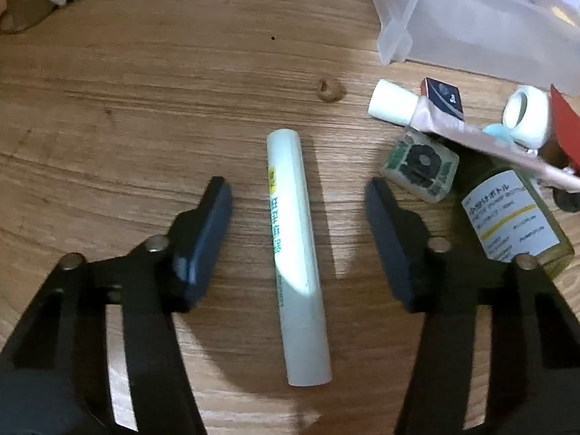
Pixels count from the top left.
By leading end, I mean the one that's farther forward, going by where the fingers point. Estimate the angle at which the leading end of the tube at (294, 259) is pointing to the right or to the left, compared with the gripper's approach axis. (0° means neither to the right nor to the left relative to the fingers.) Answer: left by 8°
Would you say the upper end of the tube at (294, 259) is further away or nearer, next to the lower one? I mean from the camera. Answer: further away
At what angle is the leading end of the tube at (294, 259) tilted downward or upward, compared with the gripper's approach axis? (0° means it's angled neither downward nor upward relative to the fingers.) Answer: up by 35°
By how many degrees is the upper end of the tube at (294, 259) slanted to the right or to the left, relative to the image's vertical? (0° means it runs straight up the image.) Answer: left by 7°
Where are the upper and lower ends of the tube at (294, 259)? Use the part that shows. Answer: (281, 128) and (311, 386)
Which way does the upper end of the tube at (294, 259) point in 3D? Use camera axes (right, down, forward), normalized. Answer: x=-0.10, y=-0.94, z=0.33
